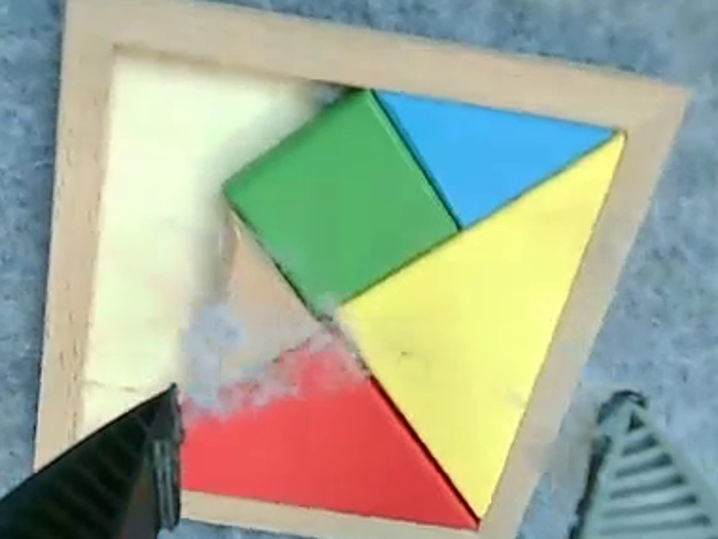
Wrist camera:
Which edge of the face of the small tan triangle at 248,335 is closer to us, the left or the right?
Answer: The right edge.
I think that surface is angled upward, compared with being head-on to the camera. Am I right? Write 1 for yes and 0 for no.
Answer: 0
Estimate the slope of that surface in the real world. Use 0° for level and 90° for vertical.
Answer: 22 degrees.
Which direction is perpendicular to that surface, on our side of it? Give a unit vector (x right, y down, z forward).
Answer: x=-0.21, y=0.19, z=-0.96
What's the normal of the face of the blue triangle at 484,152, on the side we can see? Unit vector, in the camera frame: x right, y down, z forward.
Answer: x=0.13, y=0.36, z=-0.93
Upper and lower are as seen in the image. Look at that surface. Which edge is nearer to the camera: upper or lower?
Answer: The upper edge.
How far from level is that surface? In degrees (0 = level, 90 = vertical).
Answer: 2 degrees.
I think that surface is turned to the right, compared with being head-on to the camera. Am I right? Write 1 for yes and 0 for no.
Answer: 1
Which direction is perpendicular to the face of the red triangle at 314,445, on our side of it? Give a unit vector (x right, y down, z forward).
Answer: x=0.11, y=0.40, z=-0.91
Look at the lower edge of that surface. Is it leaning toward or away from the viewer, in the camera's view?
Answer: Away.
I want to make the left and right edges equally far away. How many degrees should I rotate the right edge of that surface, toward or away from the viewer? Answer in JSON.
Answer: {"turn": "toward", "degrees": 4}
